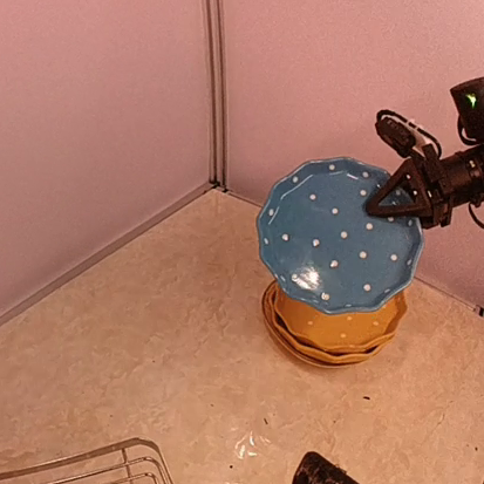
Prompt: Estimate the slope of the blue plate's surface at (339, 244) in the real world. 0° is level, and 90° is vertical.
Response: 32°

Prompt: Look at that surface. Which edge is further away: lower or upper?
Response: the upper edge

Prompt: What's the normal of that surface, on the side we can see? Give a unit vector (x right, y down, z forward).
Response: x=-0.18, y=-0.41, z=-0.89

